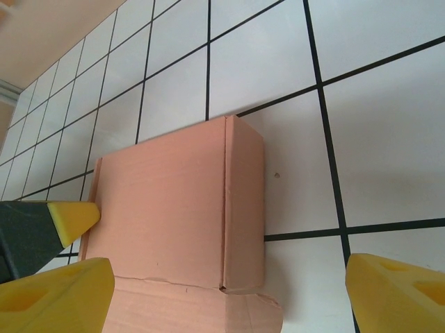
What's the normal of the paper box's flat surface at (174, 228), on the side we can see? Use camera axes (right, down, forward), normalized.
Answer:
[-0.60, -0.28, -0.75]
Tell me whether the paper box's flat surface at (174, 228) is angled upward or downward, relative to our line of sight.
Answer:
Upward.
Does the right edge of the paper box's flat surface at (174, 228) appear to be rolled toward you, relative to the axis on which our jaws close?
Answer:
Yes.
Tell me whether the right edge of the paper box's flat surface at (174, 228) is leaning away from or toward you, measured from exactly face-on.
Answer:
Toward me.
